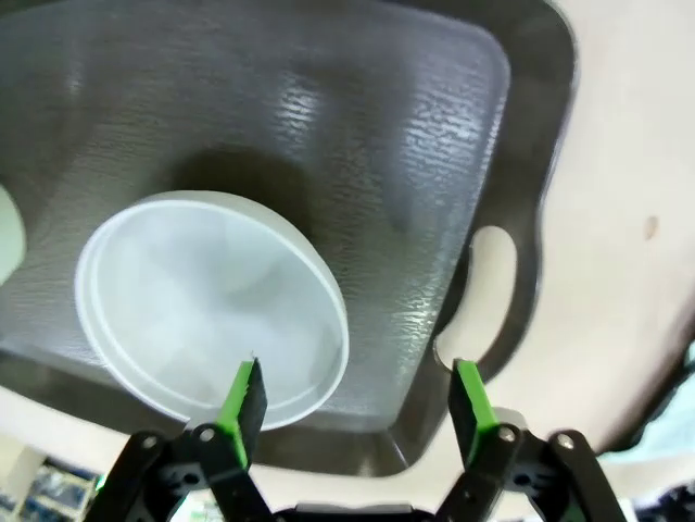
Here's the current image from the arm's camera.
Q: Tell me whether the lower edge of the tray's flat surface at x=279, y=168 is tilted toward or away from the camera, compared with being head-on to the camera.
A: Away from the camera
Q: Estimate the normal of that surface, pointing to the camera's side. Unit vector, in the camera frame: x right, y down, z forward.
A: x=-0.01, y=0.49, z=-0.87
